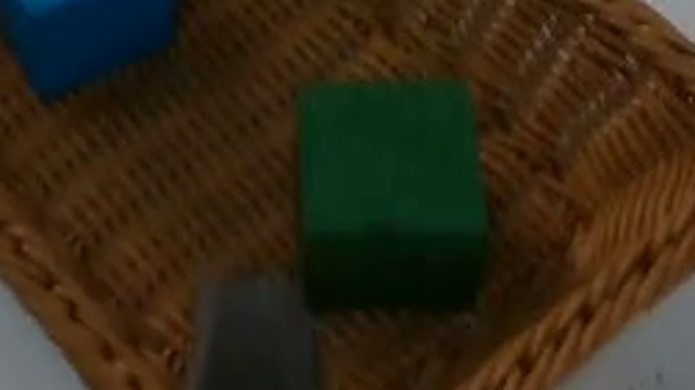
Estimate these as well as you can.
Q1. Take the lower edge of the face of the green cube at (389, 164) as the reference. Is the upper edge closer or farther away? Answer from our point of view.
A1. farther away

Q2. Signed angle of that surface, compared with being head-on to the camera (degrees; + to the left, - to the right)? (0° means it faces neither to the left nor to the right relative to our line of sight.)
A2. -6

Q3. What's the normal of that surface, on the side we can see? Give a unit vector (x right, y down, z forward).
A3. (0.08, -0.47, -0.88)

